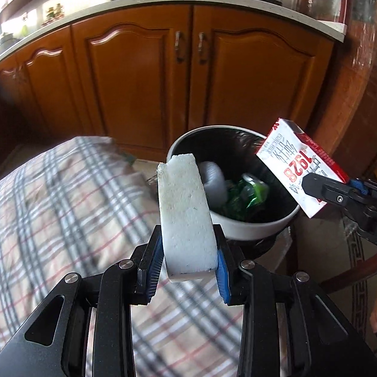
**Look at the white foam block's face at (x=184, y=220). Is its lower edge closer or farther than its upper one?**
closer

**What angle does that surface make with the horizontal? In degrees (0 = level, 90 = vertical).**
4°

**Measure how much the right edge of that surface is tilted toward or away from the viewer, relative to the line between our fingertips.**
0°

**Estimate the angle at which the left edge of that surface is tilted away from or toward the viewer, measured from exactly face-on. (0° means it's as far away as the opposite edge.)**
toward by 1°

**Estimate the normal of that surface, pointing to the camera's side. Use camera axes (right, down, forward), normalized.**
[0.03, -0.55, -0.83]

